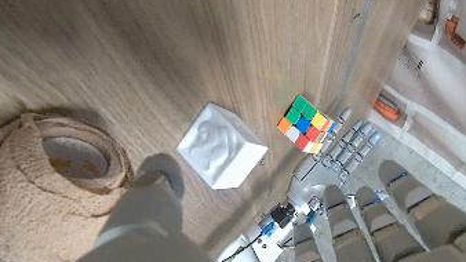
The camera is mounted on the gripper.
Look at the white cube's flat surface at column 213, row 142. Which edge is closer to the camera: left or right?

The right edge.

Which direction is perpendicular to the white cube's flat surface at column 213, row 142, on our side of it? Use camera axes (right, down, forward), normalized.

[-0.44, -0.17, -0.89]

